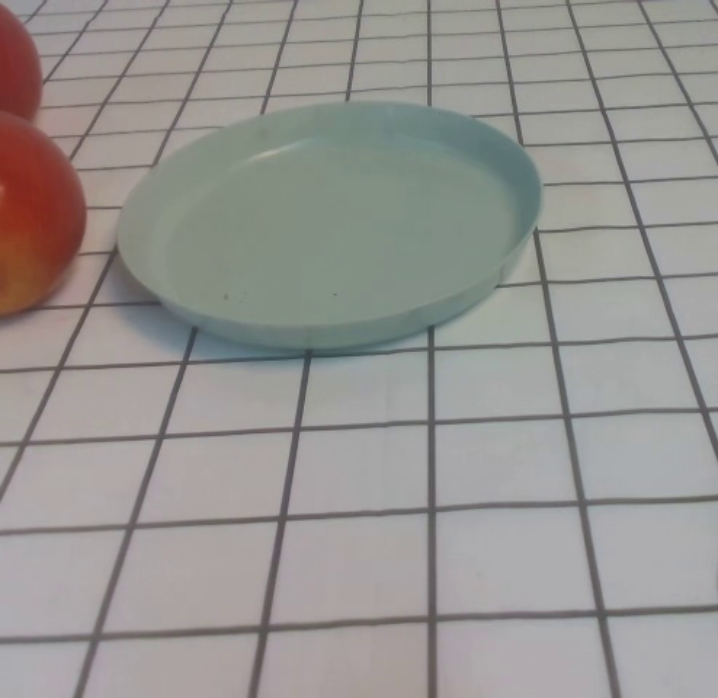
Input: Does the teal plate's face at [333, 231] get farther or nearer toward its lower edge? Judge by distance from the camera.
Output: Nearer.
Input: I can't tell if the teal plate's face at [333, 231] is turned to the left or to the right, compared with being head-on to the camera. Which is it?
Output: To the left.
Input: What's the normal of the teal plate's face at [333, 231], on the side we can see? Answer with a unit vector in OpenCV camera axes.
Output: [-0.09, -0.74, -0.67]
